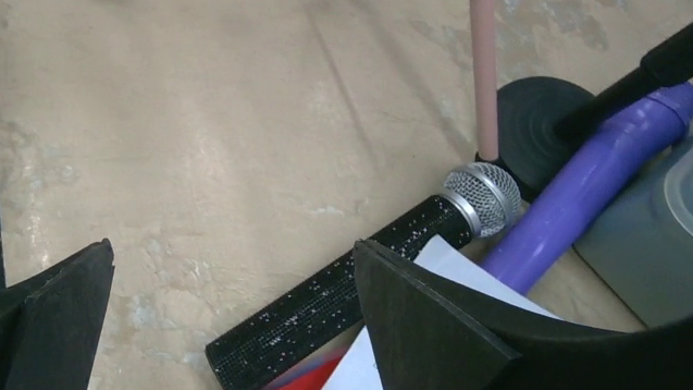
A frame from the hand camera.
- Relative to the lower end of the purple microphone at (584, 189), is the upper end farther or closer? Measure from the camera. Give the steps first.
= Ends: upper (684, 81); lower (500, 281)
Axis, lower to upper (right, down, forward): x=0.69, y=-0.69, z=0.22
Result: farther
